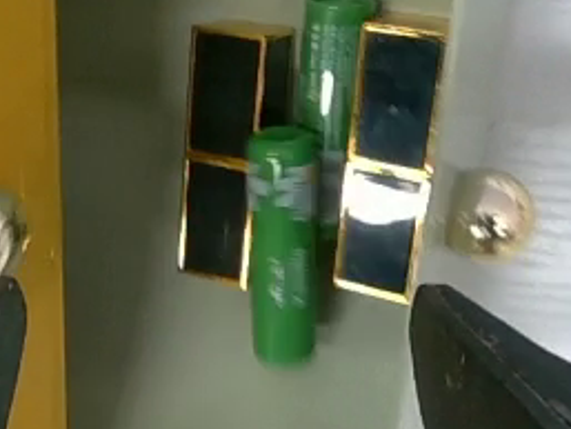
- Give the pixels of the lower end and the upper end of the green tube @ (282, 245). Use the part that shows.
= (284, 365) and (280, 127)
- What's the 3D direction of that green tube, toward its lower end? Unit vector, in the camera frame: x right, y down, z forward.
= x=0.01, y=0.90, z=0.43
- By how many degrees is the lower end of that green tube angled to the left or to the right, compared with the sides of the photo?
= 1 deg to the right
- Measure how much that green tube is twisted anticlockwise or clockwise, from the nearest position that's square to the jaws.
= 2 deg anticlockwise
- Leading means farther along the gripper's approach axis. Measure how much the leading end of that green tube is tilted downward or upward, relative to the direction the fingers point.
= 64 deg upward
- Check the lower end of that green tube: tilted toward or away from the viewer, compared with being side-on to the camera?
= away from the viewer
